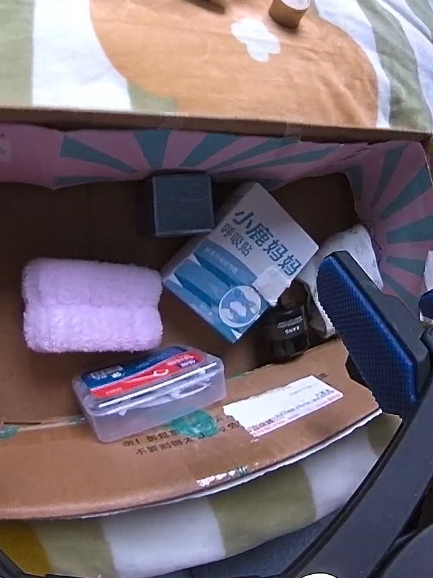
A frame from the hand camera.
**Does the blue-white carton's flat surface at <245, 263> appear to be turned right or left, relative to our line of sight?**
right

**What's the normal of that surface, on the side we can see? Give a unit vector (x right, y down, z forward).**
[0.28, 0.26, -0.93]

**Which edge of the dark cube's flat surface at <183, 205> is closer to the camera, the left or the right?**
left

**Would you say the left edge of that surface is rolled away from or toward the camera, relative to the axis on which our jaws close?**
toward

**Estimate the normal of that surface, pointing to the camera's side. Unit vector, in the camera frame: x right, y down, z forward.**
[0.43, 0.19, -0.88]

